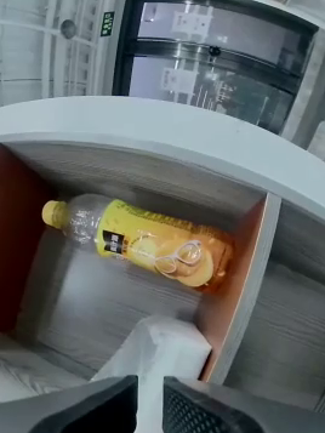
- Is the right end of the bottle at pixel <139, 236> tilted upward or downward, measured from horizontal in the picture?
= downward
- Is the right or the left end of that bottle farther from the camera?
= the left end
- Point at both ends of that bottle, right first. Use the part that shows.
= <228, 269> and <43, 207>
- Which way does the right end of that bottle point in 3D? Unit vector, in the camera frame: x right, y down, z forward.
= (0.93, 0.30, -0.20)
